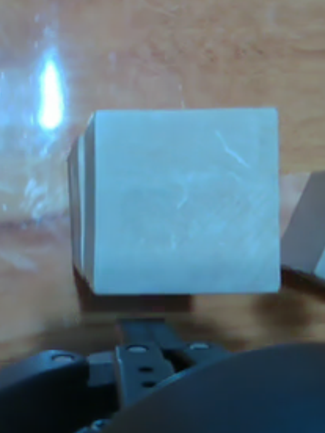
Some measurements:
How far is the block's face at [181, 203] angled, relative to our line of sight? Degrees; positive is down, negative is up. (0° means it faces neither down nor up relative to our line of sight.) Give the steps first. Normal (right, down, forward): (0.14, 0.04, -0.99)
Result: 1
